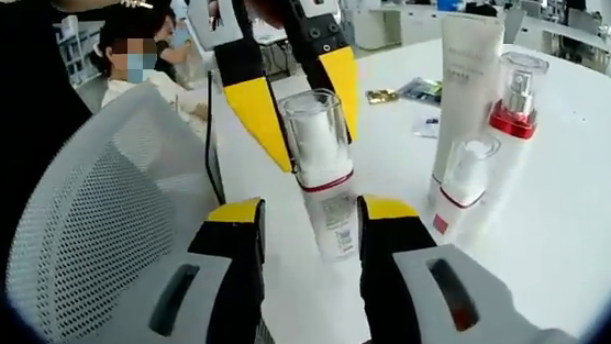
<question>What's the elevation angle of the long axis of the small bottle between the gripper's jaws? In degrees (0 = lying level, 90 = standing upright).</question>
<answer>80 deg.</answer>
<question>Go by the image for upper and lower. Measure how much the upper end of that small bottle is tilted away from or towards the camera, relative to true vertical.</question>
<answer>Away from the camera by 10 deg.</answer>
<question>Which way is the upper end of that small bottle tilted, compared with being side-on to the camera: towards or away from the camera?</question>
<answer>Towards the camera.</answer>
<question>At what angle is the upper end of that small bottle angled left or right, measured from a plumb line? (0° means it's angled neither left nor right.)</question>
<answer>Left by 2 deg.</answer>
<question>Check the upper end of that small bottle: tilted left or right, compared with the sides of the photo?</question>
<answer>Left.</answer>
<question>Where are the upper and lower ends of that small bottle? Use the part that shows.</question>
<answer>(307, 91) and (341, 259)</answer>
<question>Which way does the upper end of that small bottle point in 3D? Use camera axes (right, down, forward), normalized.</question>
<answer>x=-0.20, y=-0.84, z=-0.51</answer>
